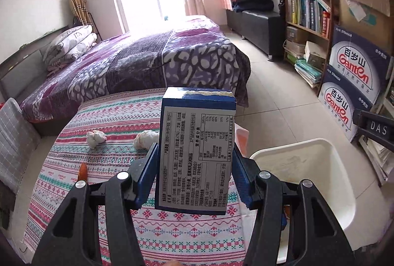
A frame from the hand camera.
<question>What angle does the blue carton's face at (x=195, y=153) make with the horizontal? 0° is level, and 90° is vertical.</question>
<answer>37 degrees</answer>
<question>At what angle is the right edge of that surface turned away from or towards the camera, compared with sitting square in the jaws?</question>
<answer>4 degrees towards</answer>
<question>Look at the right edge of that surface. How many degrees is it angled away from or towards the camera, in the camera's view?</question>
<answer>2 degrees towards</answer>
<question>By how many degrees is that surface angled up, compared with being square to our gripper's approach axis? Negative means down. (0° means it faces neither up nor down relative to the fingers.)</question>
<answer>28</answer>
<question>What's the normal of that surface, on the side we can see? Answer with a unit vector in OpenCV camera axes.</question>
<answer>[-0.03, -0.06, -1.00]</answer>
